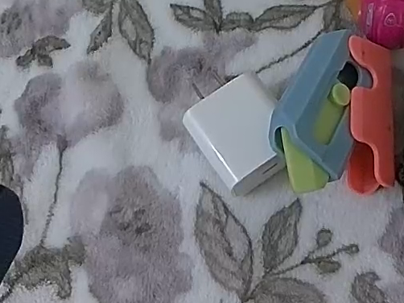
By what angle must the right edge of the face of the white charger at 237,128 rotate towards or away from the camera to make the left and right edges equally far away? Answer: Turn it 6° away from the camera.
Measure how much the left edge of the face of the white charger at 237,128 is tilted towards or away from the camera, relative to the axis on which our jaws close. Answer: 7° away.
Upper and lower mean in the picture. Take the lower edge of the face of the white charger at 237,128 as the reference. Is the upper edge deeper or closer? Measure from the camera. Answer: Deeper.
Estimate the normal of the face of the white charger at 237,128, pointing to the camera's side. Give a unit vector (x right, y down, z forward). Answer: x=-0.16, y=-0.31, z=-0.94
